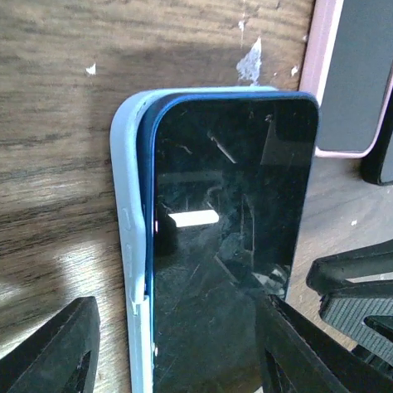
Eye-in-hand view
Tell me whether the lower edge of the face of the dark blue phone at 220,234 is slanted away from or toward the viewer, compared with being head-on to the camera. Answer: away
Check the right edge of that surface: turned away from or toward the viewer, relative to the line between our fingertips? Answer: away
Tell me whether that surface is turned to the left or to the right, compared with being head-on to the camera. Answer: right
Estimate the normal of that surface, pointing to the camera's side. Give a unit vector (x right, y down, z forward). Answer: [0.58, 0.31, -0.75]
